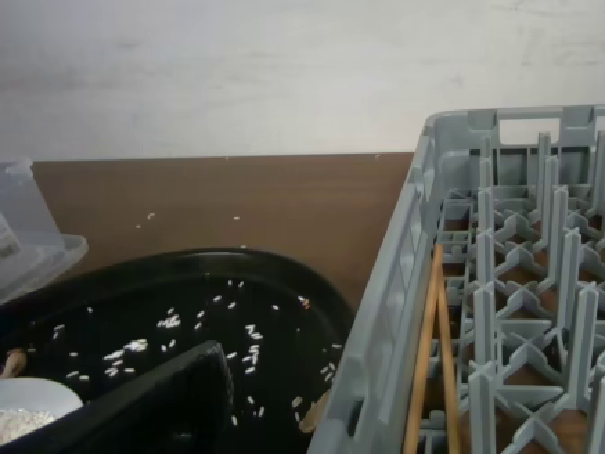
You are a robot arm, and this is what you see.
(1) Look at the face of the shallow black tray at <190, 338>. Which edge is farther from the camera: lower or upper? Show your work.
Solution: Normal (right, down, forward): (-0.23, -0.83, -0.50)
Result: The upper edge
